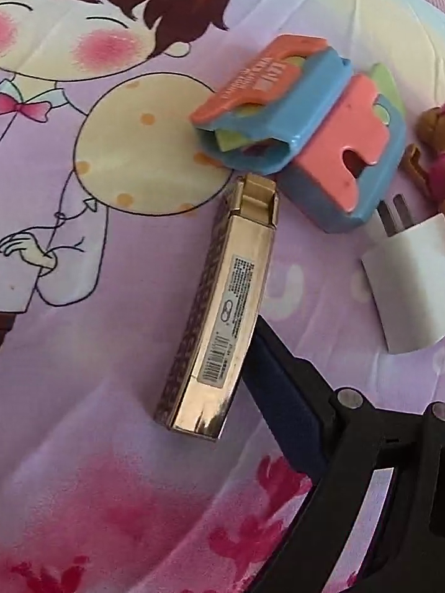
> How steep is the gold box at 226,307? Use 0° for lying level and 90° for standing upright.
3 degrees
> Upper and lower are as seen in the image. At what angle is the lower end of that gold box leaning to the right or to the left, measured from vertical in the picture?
Left by 16 degrees
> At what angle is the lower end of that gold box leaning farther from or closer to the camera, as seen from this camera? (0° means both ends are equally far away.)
Closer by 13 degrees
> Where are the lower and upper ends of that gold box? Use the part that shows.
181,433 and 257,176
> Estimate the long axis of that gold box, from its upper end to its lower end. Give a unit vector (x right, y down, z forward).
(-0.26, 0.94, -0.23)
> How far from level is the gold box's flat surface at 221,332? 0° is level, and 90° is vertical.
3 degrees
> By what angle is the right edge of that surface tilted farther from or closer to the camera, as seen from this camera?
Farther by 20 degrees
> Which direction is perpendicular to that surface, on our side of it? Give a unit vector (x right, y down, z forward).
(0.34, -0.14, -0.93)
